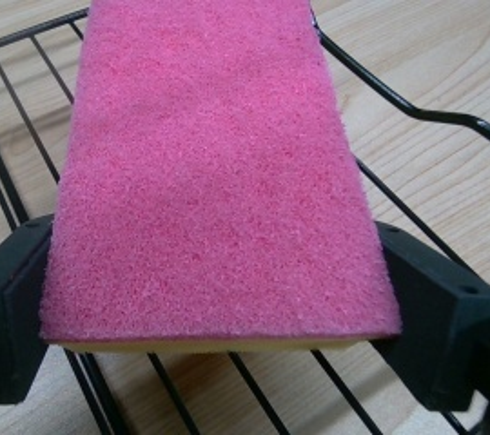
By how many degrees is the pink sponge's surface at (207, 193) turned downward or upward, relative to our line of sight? 32° up
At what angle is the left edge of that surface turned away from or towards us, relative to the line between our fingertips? 0°
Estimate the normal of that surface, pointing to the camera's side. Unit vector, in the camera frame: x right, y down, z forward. (0.17, -0.48, -0.86)
